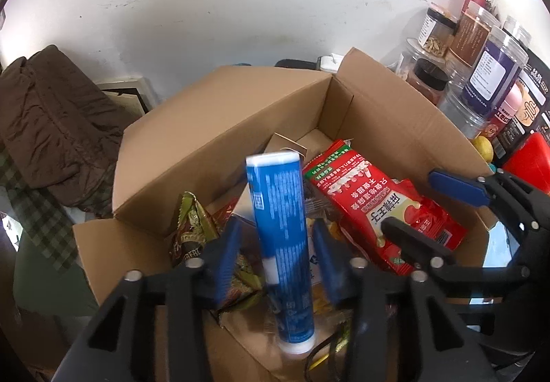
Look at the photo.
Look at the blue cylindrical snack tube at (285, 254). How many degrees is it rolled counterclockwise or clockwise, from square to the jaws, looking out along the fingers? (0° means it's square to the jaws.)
counterclockwise by 9 deg

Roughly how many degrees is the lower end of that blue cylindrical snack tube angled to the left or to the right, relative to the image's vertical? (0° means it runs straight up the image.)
to the right by 8 deg

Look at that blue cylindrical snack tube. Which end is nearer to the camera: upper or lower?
the upper end

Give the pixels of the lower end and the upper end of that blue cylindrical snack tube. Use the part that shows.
(300, 353) and (270, 152)

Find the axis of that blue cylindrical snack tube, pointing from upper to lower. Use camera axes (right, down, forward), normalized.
[0.14, 0.97, 0.21]

